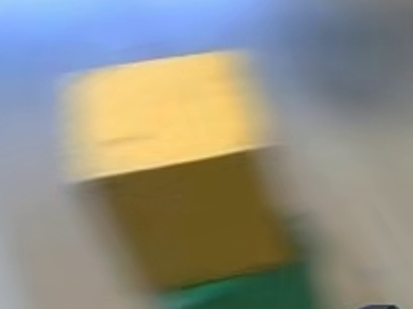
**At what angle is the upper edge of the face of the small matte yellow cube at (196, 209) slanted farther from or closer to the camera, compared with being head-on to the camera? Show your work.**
Normal (right, down, forward): [0.09, 0.57, -0.82]
Result: Closer to the camera by 38°

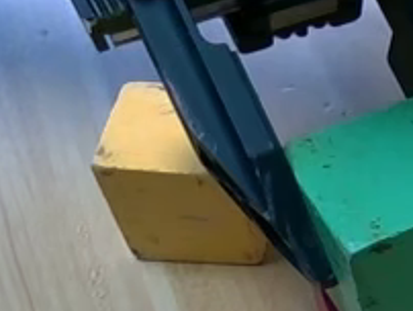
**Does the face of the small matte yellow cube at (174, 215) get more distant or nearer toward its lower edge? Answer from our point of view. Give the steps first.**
Normal (right, down, forward): [-0.22, 0.66, -0.71]
Result: More distant

